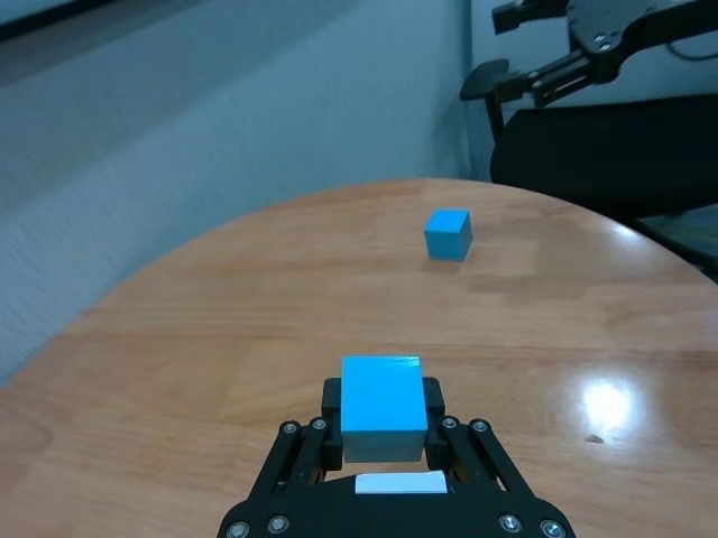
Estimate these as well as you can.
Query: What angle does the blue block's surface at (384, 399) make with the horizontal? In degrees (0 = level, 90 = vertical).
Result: 13 deg
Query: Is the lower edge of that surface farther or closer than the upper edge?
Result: closer
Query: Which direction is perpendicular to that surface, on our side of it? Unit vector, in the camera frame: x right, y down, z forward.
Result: x=-0.04, y=-0.78, z=-0.63
